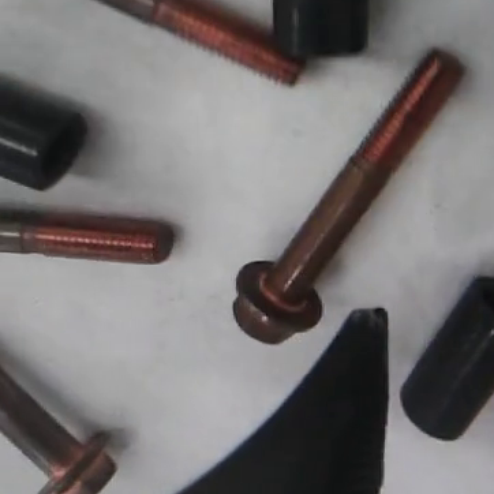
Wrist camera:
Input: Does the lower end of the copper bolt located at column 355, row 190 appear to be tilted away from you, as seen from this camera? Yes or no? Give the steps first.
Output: Ends: lower column 250, row 335; upper column 451, row 55
Axis, upper to lower (right, down, forward): x=-0.45, y=0.70, z=0.55
Result: Yes
